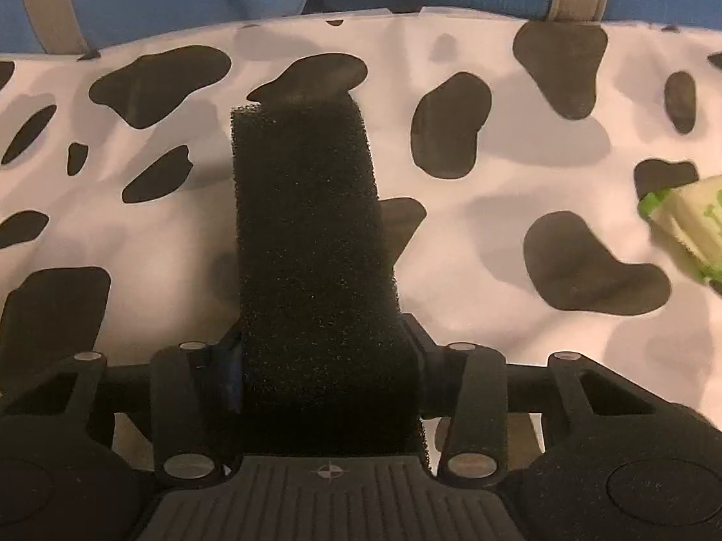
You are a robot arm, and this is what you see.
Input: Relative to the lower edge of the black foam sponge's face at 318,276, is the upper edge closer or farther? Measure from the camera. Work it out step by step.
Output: Normal (right, down, forward): x=0.08, y=-0.37, z=-0.93
Result: Farther.
